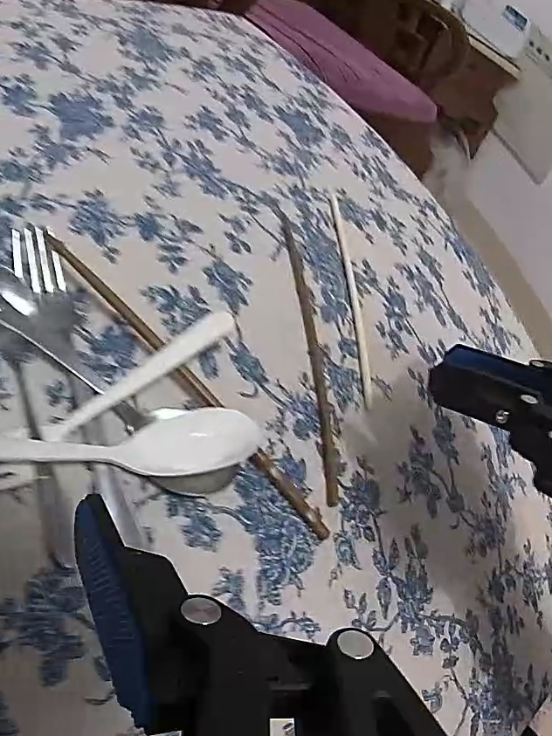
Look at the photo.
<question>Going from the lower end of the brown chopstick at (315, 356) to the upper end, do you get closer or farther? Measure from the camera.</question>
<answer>farther</answer>
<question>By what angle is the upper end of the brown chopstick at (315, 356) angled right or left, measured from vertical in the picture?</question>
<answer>left by 10°</answer>
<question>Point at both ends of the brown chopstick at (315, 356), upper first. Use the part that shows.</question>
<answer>(281, 209) and (333, 505)</answer>
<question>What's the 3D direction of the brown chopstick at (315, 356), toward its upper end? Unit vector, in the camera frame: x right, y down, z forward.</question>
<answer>(-0.10, -0.82, 0.56)</answer>
